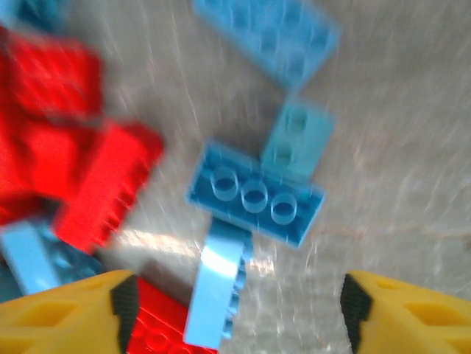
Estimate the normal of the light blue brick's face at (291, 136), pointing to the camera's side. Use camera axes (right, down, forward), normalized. (-0.05, 0.23, -0.97)
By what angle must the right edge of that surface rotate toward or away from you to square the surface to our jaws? turn it away from me by 2 degrees
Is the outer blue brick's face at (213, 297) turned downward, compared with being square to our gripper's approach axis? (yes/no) no
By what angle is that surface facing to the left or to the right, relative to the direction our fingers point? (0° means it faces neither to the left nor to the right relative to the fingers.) left by 1 degree
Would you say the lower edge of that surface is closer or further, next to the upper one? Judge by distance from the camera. further
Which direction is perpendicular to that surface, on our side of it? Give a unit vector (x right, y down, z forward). (-0.02, 0.25, -0.97)
